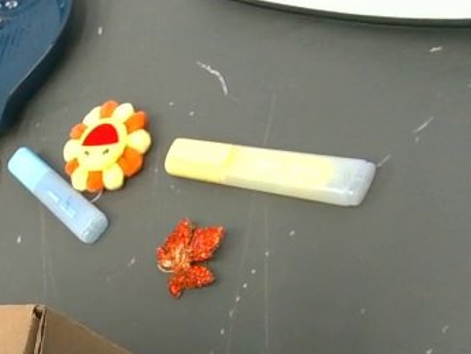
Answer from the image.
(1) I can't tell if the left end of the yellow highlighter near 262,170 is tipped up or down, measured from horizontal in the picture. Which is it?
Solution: up
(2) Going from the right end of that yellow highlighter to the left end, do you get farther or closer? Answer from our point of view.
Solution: farther
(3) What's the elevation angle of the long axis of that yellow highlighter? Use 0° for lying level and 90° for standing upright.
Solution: 3°
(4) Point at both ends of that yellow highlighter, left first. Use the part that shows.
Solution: 166,155 and 370,186
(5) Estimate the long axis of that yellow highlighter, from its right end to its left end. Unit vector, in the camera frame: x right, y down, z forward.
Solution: x=-0.87, y=-0.18, z=0.46
